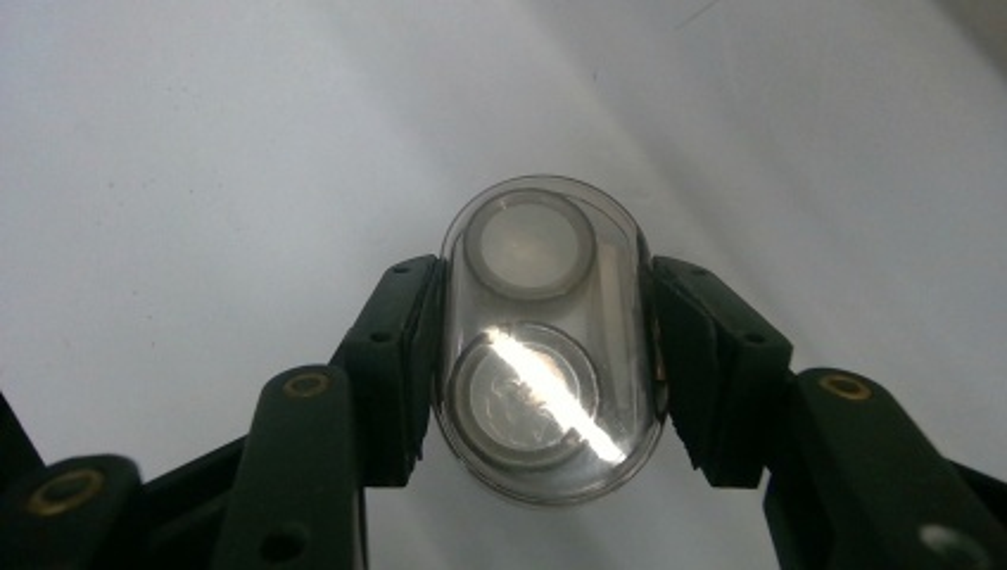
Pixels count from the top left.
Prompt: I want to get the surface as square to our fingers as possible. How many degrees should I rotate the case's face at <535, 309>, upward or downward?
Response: turn it 42 degrees down

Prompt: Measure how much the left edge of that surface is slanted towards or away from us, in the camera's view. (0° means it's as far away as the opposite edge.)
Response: 4 degrees towards

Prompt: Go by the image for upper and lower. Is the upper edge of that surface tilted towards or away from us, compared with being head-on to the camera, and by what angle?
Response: 22 degrees away

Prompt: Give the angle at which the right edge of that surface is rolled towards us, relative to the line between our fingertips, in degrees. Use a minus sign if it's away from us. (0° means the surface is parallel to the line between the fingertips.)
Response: 0

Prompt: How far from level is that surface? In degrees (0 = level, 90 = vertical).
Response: 17 degrees

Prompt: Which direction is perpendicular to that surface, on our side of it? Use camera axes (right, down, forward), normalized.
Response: x=0.00, y=-0.42, z=-0.91

